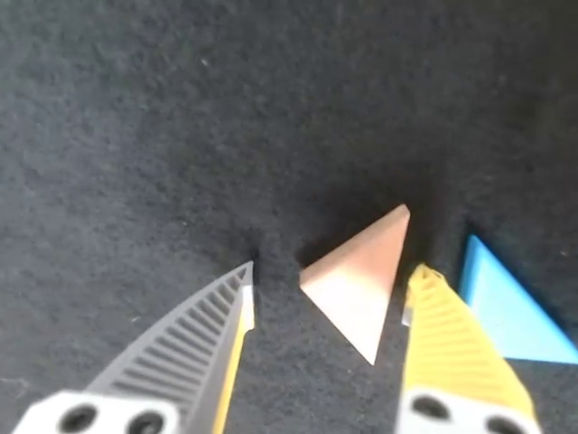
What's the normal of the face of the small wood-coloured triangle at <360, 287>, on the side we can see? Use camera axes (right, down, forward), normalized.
x=0.03, y=0.40, z=-0.92
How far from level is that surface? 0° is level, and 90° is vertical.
6°
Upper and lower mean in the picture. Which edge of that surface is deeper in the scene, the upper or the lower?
the lower edge
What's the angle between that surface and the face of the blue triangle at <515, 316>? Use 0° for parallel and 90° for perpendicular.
4°
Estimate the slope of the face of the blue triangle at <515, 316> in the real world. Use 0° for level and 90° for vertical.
3°
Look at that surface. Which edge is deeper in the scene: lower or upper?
the lower edge
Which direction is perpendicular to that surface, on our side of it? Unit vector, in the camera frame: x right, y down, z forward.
x=-0.03, y=0.38, z=-0.93
